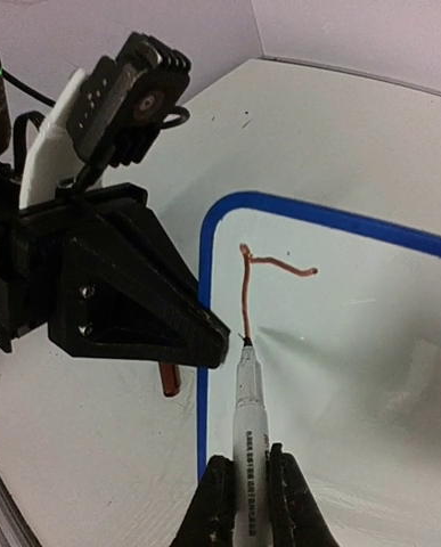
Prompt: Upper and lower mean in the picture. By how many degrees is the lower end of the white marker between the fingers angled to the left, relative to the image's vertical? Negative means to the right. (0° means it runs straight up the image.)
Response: -1

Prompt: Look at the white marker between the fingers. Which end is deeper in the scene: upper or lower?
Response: Upper

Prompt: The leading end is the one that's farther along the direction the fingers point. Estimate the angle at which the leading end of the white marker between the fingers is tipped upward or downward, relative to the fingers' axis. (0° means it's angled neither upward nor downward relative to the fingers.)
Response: 3° down

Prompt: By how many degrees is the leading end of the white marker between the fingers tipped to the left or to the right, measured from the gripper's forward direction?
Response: 0°

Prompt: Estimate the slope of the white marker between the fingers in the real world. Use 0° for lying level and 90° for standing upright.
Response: 28°

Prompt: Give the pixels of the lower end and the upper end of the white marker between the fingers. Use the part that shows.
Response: (x=252, y=546) and (x=249, y=338)

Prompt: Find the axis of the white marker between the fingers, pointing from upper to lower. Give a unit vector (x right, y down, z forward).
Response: [-0.06, 0.40, -0.91]

